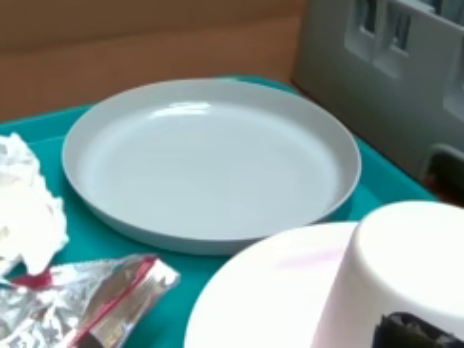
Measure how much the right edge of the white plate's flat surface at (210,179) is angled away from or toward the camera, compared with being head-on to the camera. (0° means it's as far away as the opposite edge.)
Away from the camera by 3°.

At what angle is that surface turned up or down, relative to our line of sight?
Up by 52°.

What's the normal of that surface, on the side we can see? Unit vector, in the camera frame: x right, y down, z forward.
(0.05, -0.79, -0.60)

